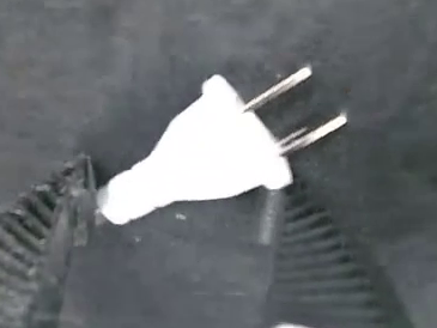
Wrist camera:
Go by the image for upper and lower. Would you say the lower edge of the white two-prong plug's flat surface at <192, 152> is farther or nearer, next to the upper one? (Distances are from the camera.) Farther.
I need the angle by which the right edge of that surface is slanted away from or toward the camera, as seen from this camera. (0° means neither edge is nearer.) Toward by 9 degrees.
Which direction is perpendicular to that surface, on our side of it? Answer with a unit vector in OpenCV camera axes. [-0.11, 0.30, -0.95]
